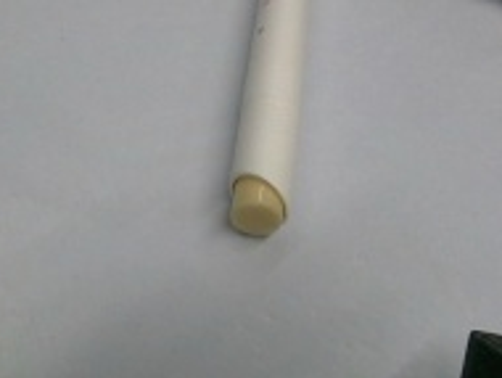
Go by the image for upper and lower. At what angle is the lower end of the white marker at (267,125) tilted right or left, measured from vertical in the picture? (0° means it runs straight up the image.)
7 degrees left.
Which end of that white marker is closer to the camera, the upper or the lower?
Lower.
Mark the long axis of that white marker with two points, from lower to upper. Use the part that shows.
(253,235) and (282,0)
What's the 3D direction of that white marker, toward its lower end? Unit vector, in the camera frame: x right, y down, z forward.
[-0.09, 0.75, -0.66]
